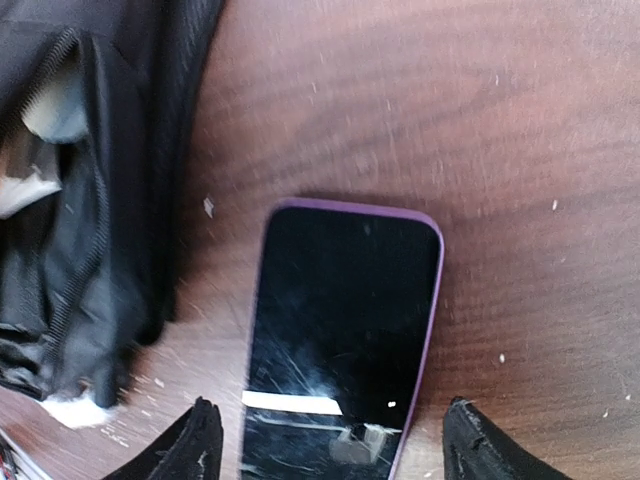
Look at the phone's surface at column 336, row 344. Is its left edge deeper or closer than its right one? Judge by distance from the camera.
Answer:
Deeper.
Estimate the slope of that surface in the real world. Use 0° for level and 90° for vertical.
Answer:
2°.
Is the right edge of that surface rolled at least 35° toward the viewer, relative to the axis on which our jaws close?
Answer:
No.
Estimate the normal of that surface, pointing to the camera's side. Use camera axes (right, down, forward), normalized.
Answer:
[-0.35, -0.05, -0.94]
